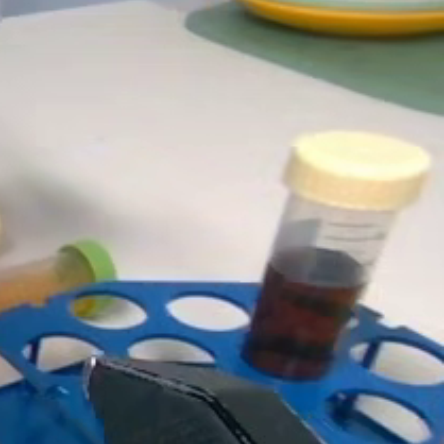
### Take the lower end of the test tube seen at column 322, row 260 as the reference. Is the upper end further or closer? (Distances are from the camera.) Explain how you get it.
Ends: upper column 368, row 133; lower column 280, row 377
Axis, lower to upper (right, down, forward): (0.18, -0.89, -0.43)
Result: closer

